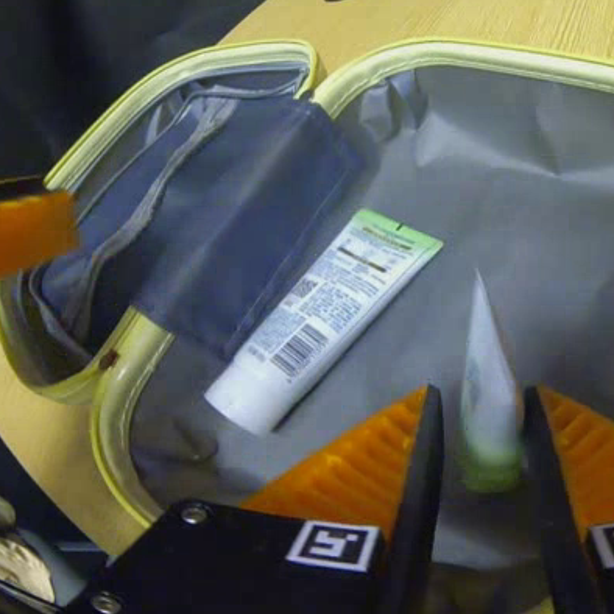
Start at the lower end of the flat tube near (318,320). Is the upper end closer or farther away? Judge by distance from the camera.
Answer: farther away
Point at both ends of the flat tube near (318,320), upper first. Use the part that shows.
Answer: (407,217) and (232,422)
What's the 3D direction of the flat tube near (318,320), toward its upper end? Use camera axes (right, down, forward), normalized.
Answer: [0.61, -0.78, 0.14]
